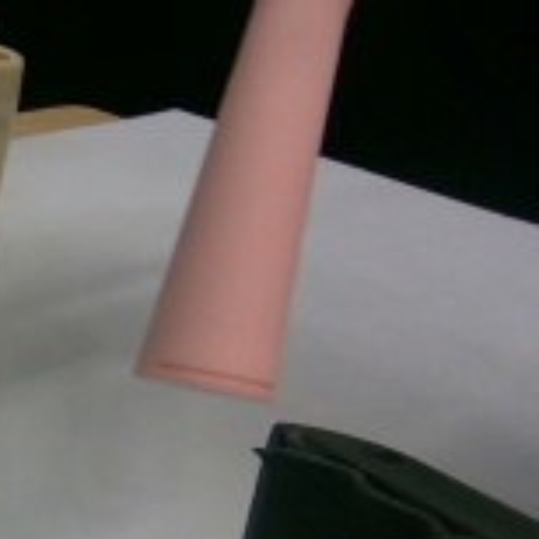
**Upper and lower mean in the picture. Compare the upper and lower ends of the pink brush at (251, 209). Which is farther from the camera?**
Upper.

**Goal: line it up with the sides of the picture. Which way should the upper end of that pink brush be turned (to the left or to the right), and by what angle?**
Turn it left by 15°.

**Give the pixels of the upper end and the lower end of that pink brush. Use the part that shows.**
(308, 1) and (202, 388)

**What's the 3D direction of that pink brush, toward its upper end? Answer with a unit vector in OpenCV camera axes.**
(0.15, -0.82, 0.56)

